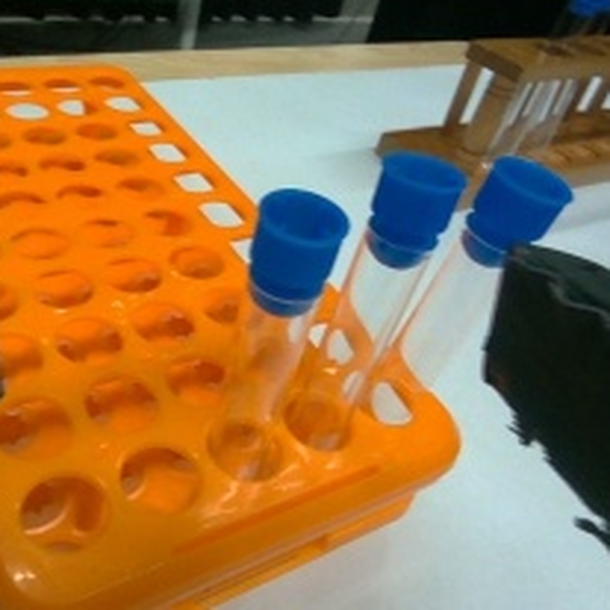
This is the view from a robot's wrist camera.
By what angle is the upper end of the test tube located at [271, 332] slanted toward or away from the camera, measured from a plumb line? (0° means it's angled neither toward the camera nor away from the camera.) Toward by 7°.
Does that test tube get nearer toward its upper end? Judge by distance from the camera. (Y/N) Y
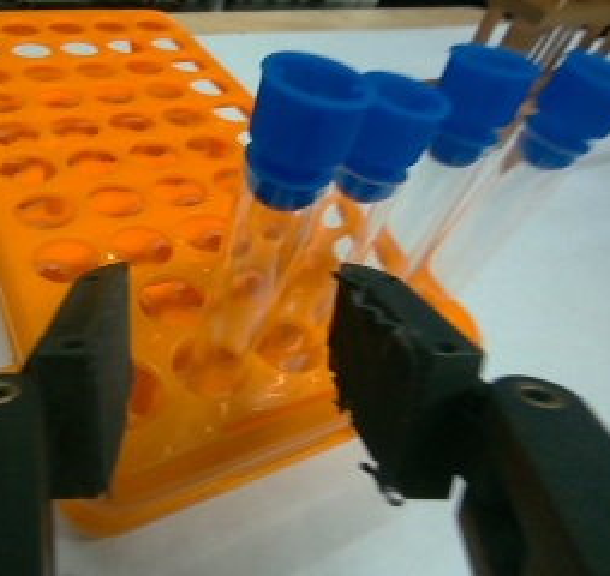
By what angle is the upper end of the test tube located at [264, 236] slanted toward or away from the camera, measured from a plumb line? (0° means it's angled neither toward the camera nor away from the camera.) Toward by 8°.
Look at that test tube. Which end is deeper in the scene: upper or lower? Lower.
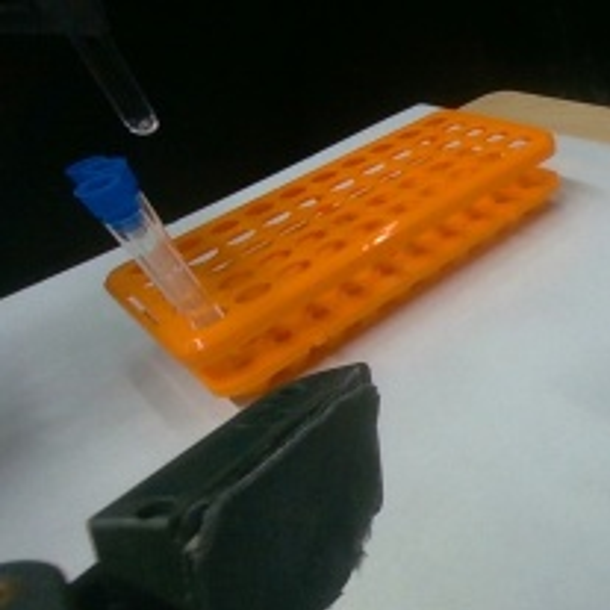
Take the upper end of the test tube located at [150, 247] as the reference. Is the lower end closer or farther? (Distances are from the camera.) Farther.
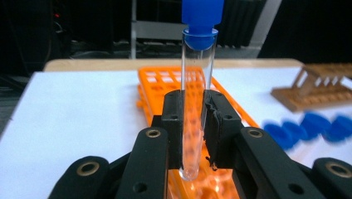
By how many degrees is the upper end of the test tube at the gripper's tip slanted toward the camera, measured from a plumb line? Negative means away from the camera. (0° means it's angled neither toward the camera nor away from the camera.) -8
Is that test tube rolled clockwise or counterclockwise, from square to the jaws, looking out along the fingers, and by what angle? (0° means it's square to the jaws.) Clockwise by 1°.
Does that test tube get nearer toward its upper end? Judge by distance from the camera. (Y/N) Y
